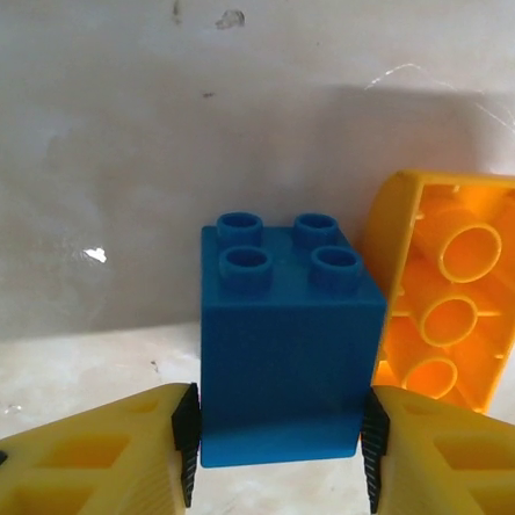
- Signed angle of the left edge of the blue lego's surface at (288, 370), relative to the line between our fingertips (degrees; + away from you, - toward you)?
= -7
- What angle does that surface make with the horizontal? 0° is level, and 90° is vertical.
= 1°
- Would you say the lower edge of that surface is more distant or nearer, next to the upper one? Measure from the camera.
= more distant
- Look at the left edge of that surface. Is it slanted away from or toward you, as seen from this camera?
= toward
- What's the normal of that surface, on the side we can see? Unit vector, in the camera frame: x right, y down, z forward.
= [0.08, 0.47, -0.88]
